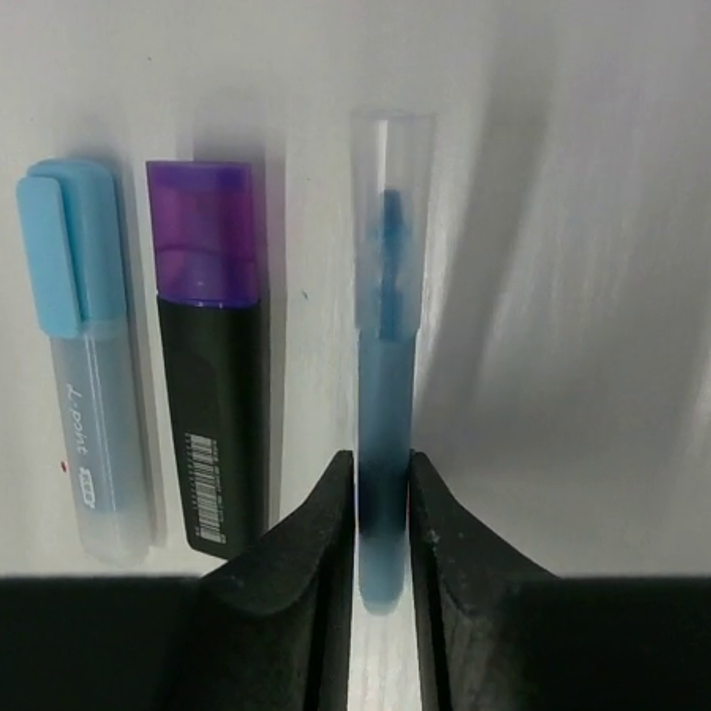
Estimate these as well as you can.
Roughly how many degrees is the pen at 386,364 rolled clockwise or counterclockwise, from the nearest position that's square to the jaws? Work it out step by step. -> Ends: upper 393,111; lower 379,612
Axis, lower to upper (right, down, forward): [0.02, -0.99, -0.10]
Fingers: [0.03, -0.73, 0.68]
Result: Clockwise by 3°
